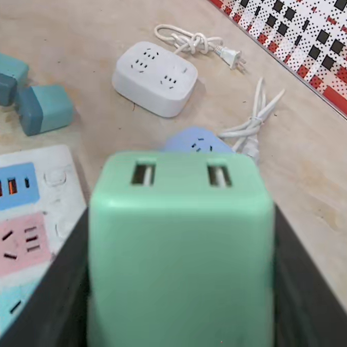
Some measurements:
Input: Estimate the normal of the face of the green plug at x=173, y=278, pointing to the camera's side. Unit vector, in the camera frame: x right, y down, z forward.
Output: x=0.00, y=0.40, z=-0.92
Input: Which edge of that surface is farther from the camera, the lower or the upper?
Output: lower
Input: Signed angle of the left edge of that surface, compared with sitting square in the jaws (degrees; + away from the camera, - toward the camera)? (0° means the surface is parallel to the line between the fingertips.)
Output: 1
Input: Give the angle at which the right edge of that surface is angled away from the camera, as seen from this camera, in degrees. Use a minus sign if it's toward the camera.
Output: 0
